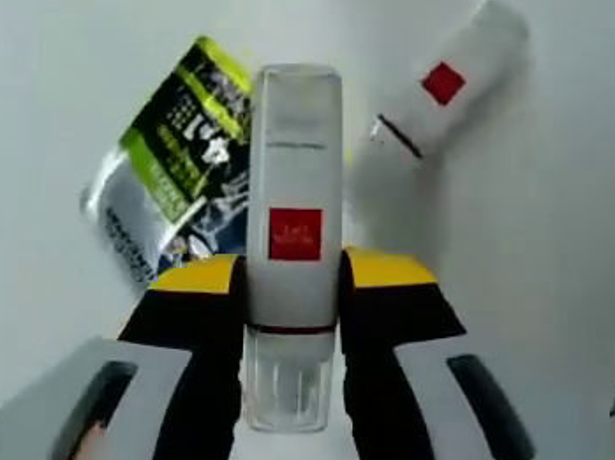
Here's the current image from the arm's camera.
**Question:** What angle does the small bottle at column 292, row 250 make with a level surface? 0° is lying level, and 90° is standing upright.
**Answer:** 2 deg

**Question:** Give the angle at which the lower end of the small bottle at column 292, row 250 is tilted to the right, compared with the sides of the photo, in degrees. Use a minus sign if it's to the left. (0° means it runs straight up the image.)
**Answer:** -2

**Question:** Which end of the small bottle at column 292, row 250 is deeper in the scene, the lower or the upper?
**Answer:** lower

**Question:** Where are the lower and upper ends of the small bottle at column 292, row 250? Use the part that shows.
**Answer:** column 283, row 430 and column 298, row 65

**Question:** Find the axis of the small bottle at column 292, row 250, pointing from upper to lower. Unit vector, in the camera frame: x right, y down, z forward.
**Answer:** x=-0.03, y=1.00, z=0.08

